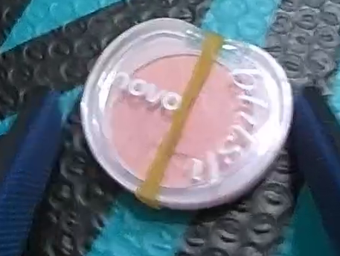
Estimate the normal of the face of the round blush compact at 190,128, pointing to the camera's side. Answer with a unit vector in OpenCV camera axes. (-0.17, -0.18, -0.97)
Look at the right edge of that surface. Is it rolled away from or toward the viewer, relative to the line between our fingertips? Toward.
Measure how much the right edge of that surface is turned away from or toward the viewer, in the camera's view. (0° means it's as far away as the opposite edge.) 7° toward.
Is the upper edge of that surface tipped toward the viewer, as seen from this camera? No.
